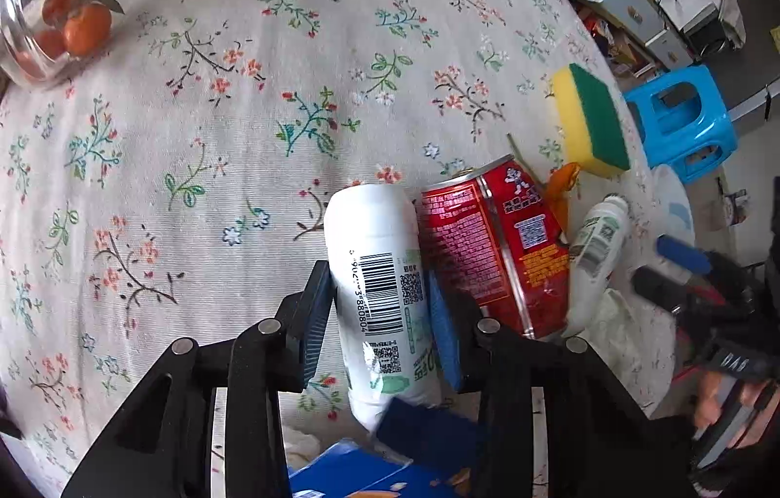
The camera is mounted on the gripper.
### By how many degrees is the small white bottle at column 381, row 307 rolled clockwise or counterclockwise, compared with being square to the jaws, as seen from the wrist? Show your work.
Ends: upper column 364, row 184; lower column 399, row 427
Axis, lower to upper (right, down, forward): x=-0.14, y=-0.99, z=0.00
Fingers: x=-0.04, y=-0.44, z=0.90
Result: 9° counterclockwise.

